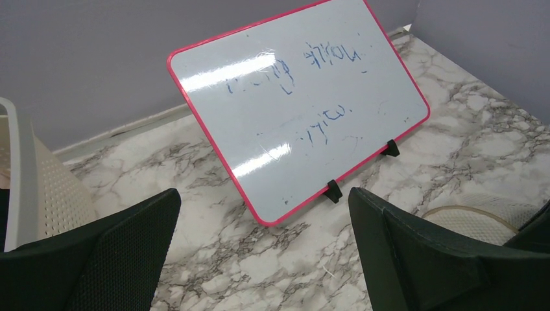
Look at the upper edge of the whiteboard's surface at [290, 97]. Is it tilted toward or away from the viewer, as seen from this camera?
away from the viewer
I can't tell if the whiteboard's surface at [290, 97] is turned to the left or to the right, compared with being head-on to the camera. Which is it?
to the right
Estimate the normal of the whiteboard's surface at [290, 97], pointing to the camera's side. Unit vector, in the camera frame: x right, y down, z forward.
(0.31, -0.21, -0.93)
